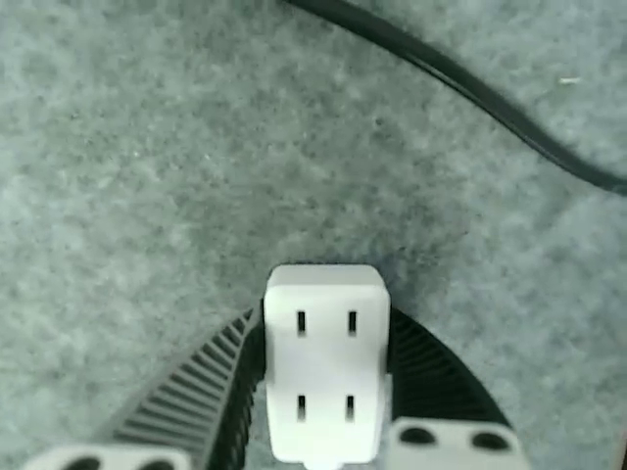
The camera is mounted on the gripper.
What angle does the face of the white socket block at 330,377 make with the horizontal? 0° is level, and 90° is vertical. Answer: 4°
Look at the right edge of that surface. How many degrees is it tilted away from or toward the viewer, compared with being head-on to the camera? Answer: 0°
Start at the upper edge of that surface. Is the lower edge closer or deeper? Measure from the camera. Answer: deeper
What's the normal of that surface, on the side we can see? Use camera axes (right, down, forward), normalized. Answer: [-0.03, 0.32, -0.95]
